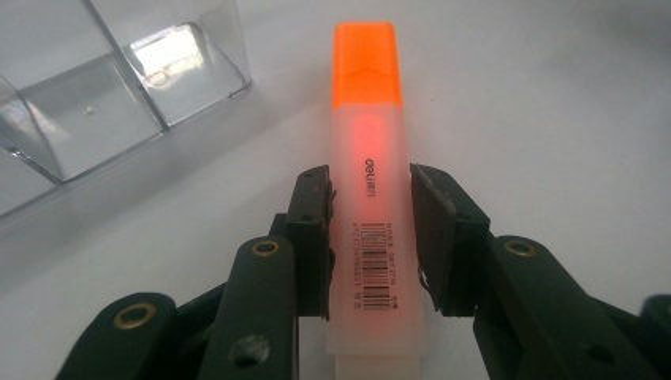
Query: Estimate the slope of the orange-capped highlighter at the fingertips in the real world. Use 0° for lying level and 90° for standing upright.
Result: 7 deg
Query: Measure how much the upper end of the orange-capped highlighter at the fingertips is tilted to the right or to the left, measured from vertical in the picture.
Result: Left by 3 deg
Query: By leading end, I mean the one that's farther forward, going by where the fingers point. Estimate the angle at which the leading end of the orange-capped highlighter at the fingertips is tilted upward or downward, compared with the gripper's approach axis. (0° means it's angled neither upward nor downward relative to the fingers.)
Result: Up by 51 deg
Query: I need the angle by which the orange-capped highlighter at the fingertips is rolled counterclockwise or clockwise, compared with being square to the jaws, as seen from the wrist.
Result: CCW by 1 deg
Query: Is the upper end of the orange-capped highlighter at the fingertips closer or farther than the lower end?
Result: Farther
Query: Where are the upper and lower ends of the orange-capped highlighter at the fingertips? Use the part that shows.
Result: (361, 21) and (380, 379)
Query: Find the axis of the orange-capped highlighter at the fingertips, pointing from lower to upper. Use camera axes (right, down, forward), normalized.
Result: [-0.01, -0.93, 0.36]
